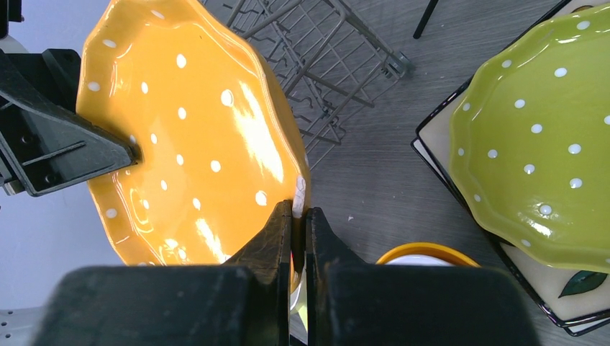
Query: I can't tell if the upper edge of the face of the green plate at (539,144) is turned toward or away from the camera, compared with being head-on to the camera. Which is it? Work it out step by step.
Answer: Normal (right, down, forward): (-0.70, -0.13, -0.70)
Result: Away.
